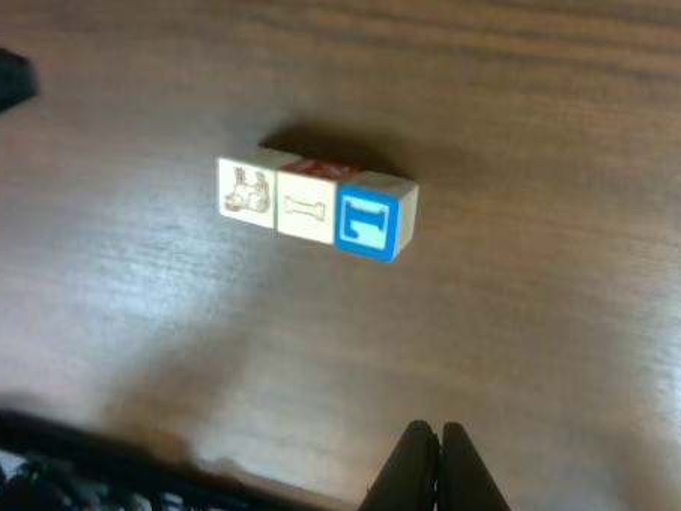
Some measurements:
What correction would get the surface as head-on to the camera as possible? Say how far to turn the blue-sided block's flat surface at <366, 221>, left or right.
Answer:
Turn it 24 deg right.
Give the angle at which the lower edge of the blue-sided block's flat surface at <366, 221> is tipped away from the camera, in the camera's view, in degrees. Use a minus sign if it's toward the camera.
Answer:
19
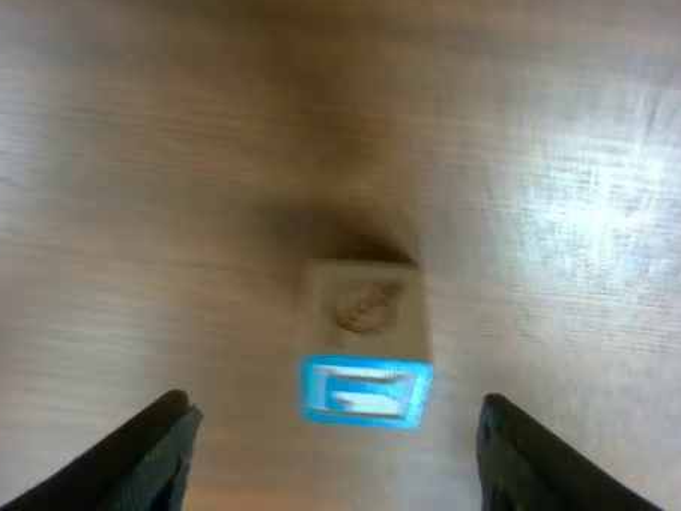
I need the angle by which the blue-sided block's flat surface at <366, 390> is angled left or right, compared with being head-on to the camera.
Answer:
1 deg left.
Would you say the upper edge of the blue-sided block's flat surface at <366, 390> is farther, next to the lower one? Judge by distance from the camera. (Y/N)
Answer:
N
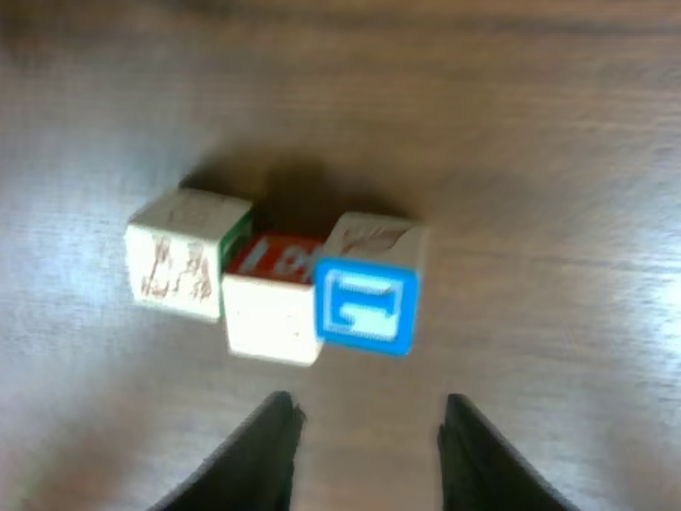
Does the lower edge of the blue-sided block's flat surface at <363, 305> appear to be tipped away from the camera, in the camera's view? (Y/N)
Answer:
Y
